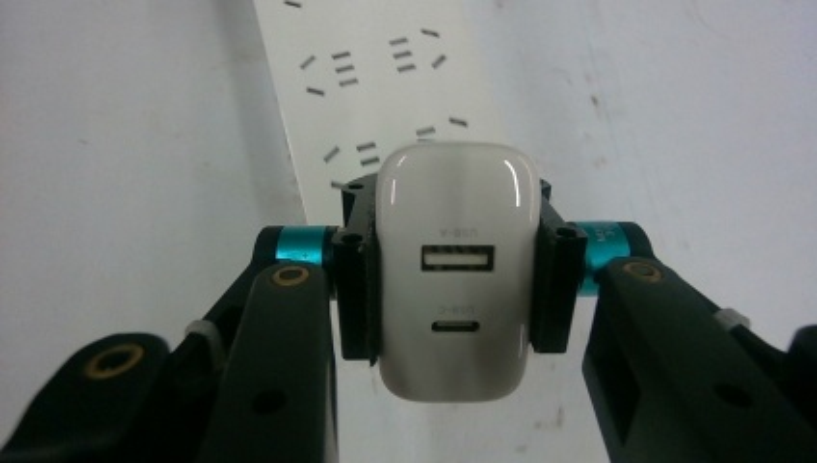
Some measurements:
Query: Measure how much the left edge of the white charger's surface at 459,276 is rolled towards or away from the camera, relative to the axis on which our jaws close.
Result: Away by 4 deg.
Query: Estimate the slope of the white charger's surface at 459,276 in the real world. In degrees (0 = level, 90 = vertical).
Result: 21 deg.
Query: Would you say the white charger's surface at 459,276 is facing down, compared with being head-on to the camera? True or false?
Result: True.
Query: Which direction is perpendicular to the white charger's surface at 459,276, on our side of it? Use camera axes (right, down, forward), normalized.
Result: x=-0.06, y=0.19, z=-0.98
